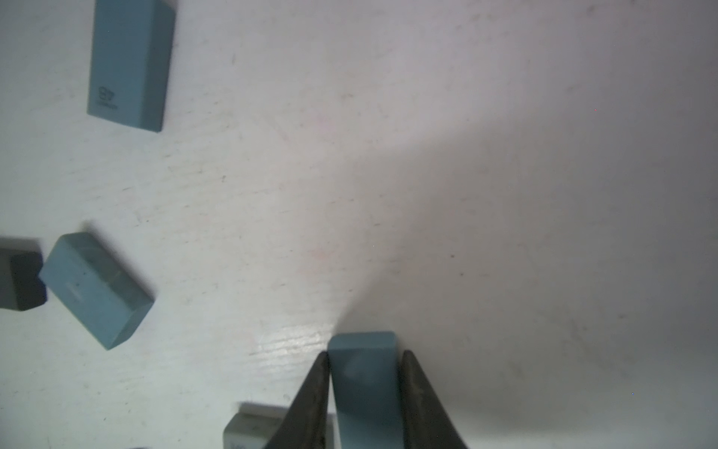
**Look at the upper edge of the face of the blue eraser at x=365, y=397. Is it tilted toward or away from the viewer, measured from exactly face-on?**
toward the viewer

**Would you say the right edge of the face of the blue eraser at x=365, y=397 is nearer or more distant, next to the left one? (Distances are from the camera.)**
nearer

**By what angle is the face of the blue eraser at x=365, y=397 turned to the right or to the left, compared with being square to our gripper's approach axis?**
to the left by 9 deg

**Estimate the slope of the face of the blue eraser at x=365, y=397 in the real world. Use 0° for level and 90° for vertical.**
1 deg

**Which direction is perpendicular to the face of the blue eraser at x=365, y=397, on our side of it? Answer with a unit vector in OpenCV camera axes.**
[-0.16, 0.15, -0.98]

